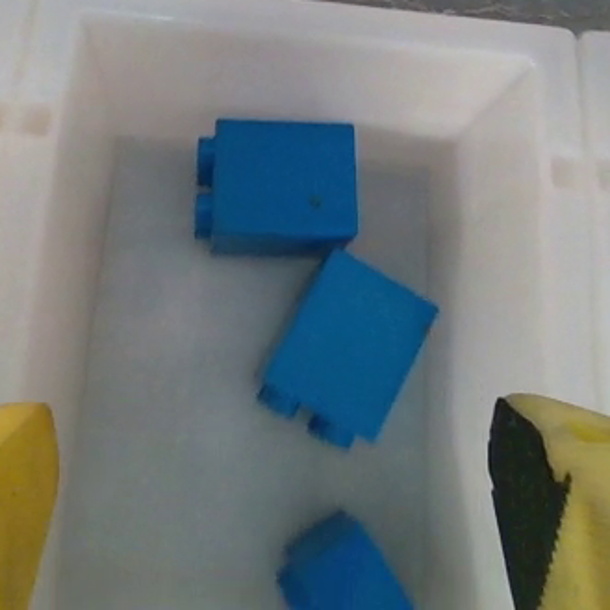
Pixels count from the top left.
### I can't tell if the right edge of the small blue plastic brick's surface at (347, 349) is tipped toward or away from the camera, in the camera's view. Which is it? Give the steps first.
Normal (right, down, forward): (0.12, -0.09, -0.99)
Result: away

